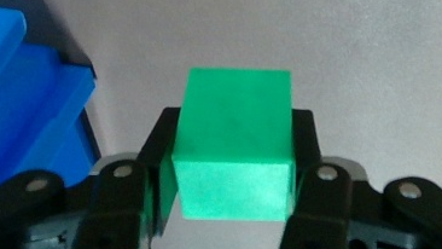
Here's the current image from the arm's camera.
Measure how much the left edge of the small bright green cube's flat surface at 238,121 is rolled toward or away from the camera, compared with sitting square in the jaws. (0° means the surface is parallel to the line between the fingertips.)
0 degrees
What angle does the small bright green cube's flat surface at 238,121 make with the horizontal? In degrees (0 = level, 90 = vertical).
87 degrees
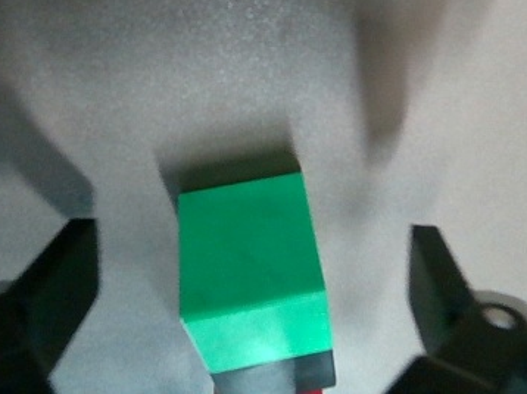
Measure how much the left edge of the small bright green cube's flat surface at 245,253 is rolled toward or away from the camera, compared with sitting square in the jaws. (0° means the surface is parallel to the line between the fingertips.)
away by 2 degrees
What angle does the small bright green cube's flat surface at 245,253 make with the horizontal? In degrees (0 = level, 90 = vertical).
89 degrees
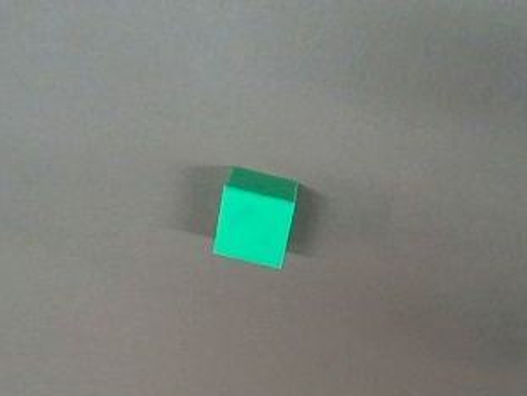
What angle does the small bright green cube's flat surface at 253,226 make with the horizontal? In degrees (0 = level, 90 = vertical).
6 degrees
